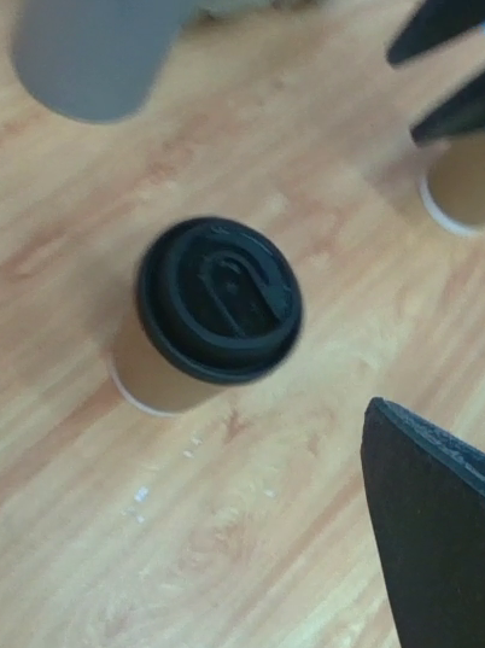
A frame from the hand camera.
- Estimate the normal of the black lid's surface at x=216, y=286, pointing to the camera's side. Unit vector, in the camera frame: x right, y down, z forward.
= x=0.37, y=-0.37, z=-0.85
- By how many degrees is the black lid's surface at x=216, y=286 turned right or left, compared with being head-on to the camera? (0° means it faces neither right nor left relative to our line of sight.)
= right by 22°
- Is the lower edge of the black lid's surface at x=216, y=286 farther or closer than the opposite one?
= closer
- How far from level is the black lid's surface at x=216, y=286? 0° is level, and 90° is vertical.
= 5°
